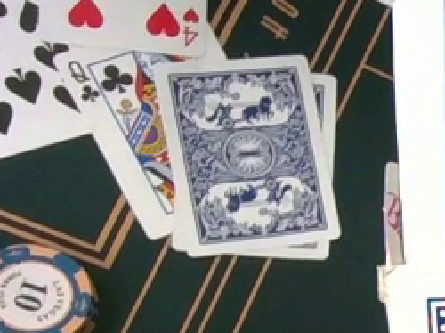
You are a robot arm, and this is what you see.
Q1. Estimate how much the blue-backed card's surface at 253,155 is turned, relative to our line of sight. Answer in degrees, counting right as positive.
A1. -13

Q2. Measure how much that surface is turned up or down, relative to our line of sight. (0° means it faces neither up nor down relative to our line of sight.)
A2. 22° up

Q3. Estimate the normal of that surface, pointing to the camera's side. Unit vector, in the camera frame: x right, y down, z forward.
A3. [-0.23, -0.35, -0.91]

